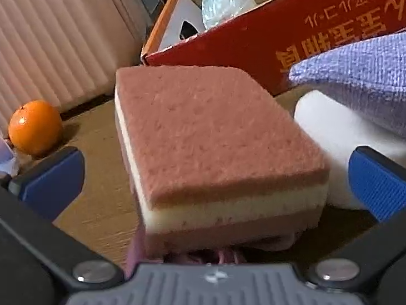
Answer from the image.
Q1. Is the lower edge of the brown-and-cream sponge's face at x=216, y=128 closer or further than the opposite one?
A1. closer

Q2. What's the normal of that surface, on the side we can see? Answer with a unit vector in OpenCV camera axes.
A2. [0.05, -0.80, -0.60]

